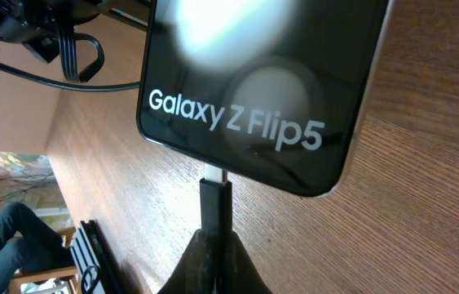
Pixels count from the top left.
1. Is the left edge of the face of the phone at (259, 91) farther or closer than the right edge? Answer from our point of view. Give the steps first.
Normal (right, down, forward): (-0.47, 0.06, -0.88)
Result: farther
